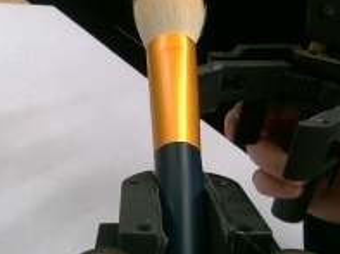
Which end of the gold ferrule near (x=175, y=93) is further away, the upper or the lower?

the upper end

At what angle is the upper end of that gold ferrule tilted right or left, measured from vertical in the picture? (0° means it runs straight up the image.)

left by 4°

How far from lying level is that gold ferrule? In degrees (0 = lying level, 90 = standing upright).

31°

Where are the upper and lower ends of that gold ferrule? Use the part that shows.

(x=171, y=33) and (x=179, y=149)

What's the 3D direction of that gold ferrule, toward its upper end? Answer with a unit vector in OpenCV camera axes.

(-0.06, -0.92, 0.38)

